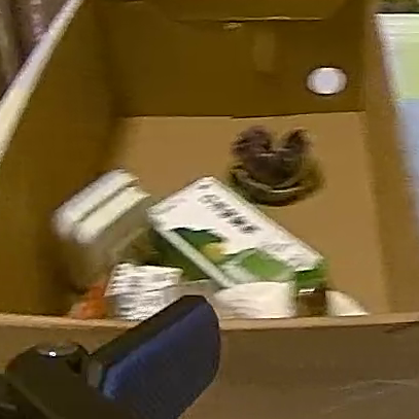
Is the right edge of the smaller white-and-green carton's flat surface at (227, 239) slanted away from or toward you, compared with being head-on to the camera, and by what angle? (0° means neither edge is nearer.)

8 degrees toward

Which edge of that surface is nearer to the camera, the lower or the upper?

lower

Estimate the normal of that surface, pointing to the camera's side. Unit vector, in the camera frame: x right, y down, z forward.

[-0.11, -0.74, -0.67]

